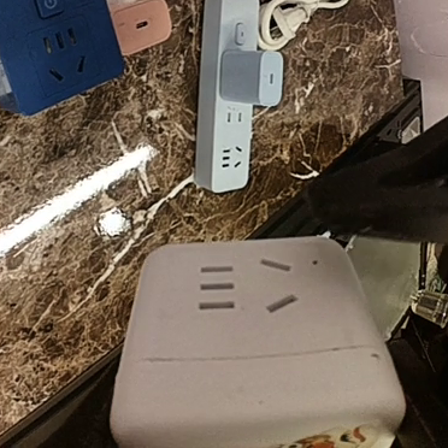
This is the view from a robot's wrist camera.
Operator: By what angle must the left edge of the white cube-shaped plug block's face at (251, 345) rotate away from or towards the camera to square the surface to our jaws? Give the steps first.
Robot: Normal (right, down, forward): x=-0.05, y=-0.83, z=-0.55
Line between the fingertips: x=1.00, y=-0.01, z=-0.09
Result: 0°
